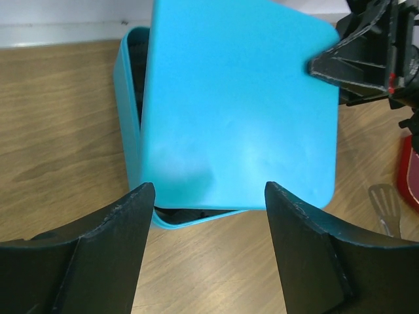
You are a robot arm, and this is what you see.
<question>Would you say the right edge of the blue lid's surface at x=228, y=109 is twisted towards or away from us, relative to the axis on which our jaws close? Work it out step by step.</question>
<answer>Normal (right, down, forward): (0.36, -0.05, -0.93)
Line between the fingertips: (1.00, -0.01, -0.01)
Result: away</answer>
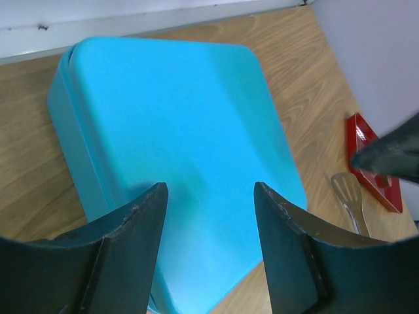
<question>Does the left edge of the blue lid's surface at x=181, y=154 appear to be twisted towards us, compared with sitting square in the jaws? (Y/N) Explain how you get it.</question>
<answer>Normal (right, down, forward): (0.61, -0.25, -0.75)
Line between the fingertips: (1.00, -0.01, -0.01)
Result: Y</answer>
